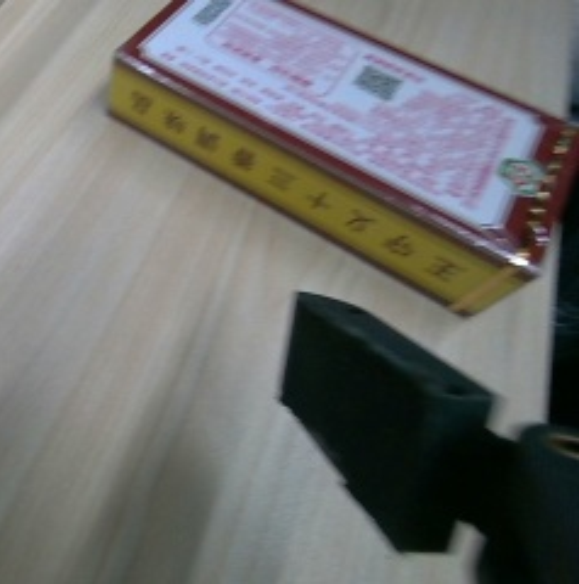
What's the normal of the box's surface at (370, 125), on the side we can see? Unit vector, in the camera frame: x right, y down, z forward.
[0.37, -0.46, -0.80]

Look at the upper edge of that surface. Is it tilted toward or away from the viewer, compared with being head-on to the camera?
Away from the viewer.

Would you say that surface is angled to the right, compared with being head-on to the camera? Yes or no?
Yes.

